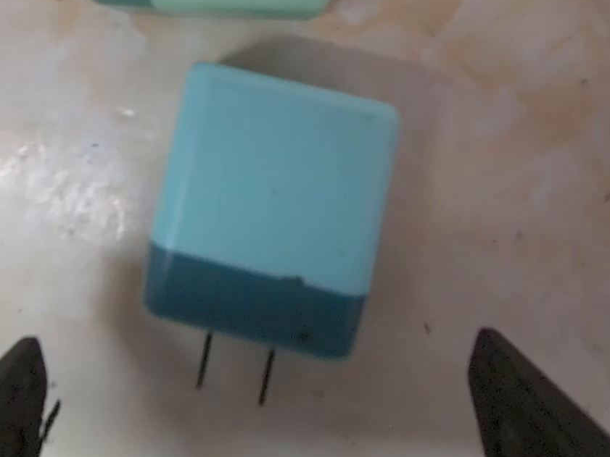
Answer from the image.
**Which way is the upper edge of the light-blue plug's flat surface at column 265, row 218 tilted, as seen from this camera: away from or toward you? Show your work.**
Normal (right, down, forward): (0.04, 0.29, -0.96)
Result: toward

